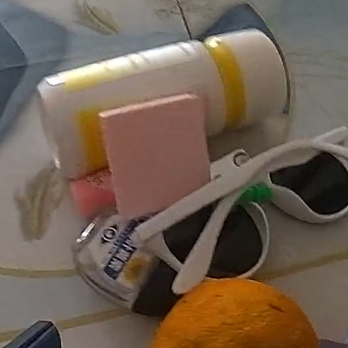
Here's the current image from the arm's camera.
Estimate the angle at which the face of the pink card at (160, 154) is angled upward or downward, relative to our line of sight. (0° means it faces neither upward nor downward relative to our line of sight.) 0 degrees.
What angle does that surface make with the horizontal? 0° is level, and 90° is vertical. 40 degrees.
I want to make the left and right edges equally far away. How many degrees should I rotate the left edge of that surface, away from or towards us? Turn it 23 degrees away from us.
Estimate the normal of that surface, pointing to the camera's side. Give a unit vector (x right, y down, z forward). x=0.42, y=0.03, z=-0.91
